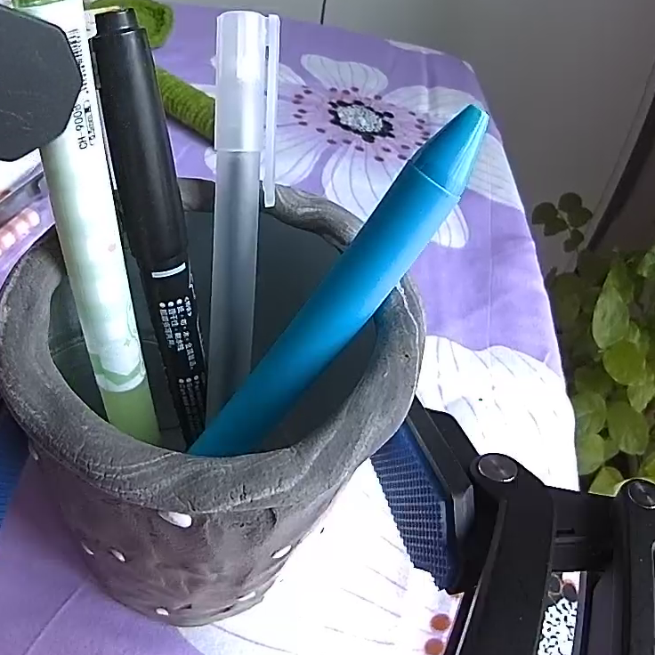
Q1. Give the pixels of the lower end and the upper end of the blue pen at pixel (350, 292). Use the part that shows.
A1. (205, 466) and (479, 108)

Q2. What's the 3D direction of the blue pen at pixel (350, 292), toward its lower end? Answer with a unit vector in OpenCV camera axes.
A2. [-0.58, 0.73, 0.37]

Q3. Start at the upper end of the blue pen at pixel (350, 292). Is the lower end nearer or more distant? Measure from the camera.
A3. more distant

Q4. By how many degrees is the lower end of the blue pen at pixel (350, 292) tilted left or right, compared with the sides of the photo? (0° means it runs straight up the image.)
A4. 37° left

